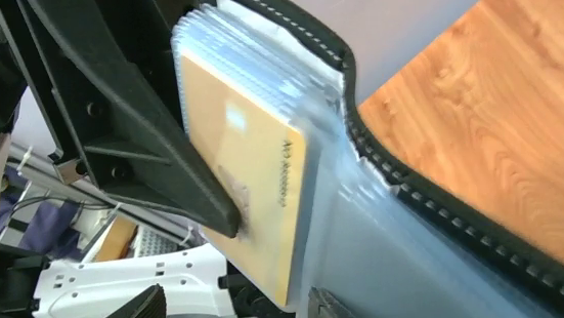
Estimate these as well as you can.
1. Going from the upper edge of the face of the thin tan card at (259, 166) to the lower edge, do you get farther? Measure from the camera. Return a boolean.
true
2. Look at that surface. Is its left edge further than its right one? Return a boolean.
true
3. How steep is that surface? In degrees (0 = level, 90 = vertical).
56°
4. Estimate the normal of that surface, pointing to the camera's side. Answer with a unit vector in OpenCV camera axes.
[-0.69, 0.44, -0.57]
